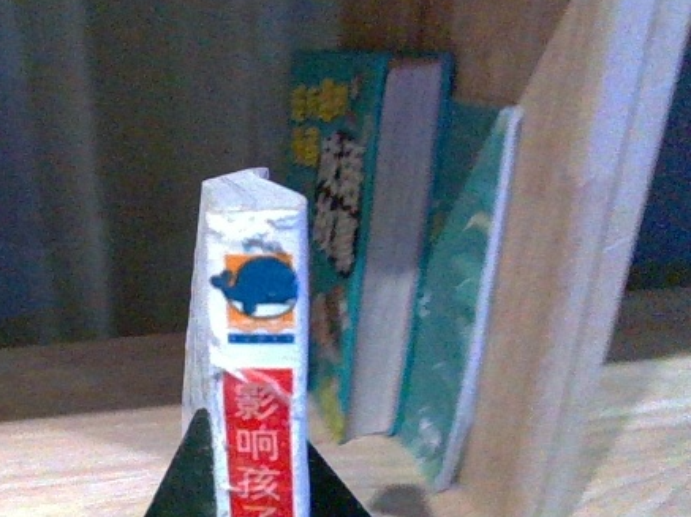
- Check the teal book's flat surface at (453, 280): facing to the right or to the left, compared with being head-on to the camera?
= Left
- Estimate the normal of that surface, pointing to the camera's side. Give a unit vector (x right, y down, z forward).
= [-0.93, 0.05, -0.38]
